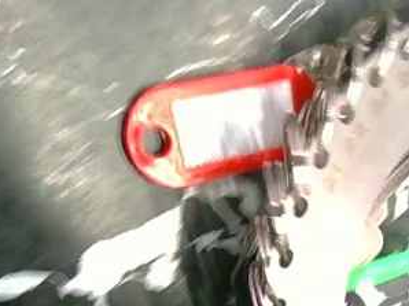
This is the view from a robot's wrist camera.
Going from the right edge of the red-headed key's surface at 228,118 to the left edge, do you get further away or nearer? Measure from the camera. nearer
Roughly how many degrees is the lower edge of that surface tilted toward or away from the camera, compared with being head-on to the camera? away by 2°
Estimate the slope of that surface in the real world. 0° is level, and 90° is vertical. 3°
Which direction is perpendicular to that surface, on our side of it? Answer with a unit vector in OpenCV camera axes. x=0.38, y=0.07, z=-0.92
